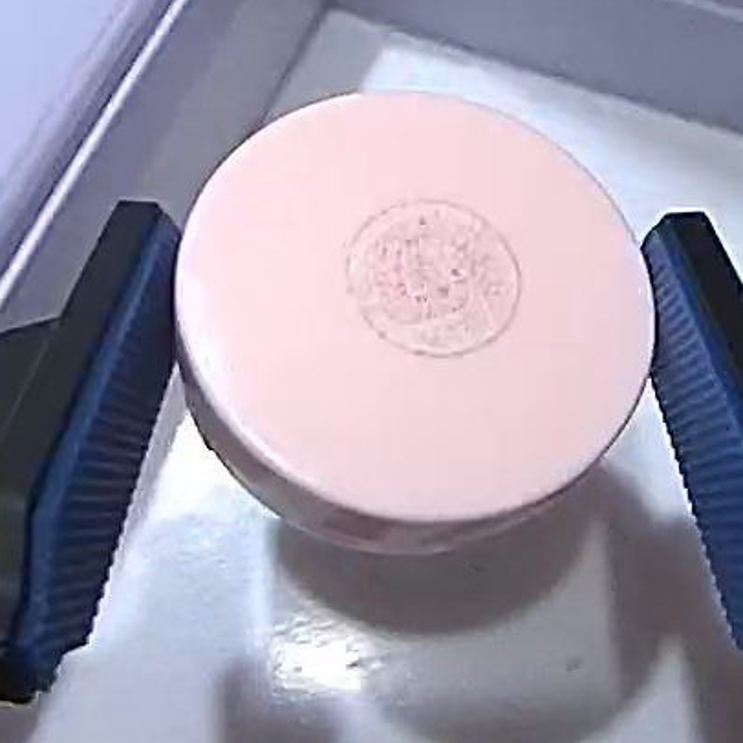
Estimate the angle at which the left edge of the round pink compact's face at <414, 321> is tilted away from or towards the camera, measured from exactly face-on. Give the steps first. Normal (right, down, forward): (0.11, -0.34, -0.93)
Result: Towards the camera by 9°
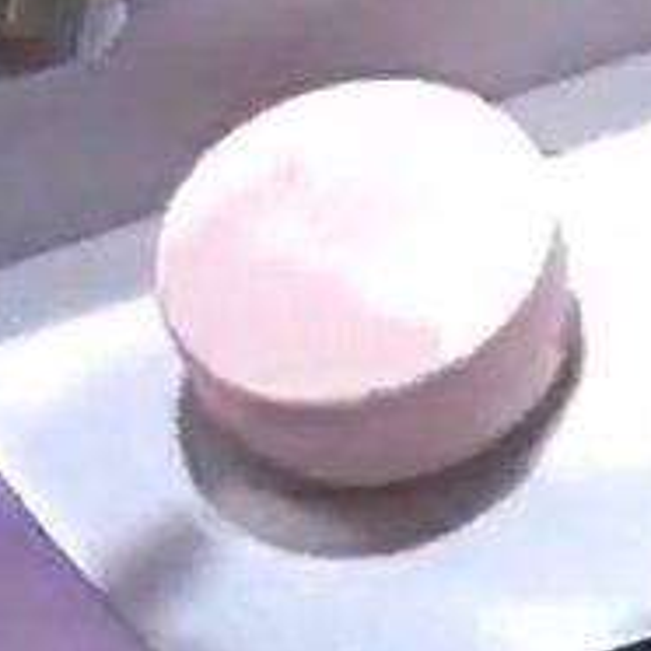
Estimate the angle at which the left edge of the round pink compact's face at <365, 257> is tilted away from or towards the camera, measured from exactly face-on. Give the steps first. Normal (right, down, forward): (-0.26, -0.54, -0.80)
Result: Away from the camera by 17°
